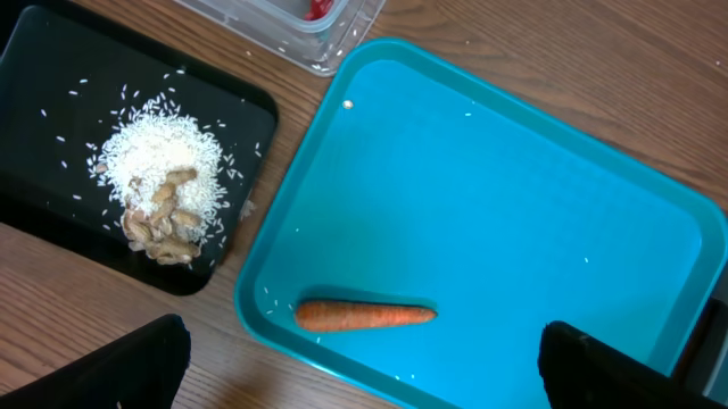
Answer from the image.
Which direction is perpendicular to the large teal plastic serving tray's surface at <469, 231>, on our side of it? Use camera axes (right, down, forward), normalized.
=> [0.05, 0.03, -1.00]
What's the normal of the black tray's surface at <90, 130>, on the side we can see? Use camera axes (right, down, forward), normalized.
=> [0.04, 0.02, -1.00]
